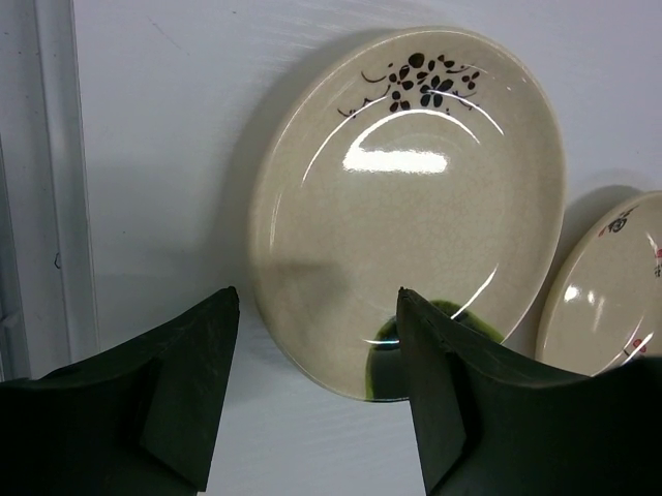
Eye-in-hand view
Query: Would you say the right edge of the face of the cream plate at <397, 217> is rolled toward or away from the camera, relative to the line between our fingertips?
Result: away from the camera
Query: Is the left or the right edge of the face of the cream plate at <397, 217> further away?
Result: the right edge
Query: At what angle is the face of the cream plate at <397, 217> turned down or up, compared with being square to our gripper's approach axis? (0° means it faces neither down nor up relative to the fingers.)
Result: up by 32 degrees
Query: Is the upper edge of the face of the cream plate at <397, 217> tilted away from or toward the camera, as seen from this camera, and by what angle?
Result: toward the camera by 14 degrees
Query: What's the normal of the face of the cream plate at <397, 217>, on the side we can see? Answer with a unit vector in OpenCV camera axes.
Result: (0.40, 0.27, -0.88)
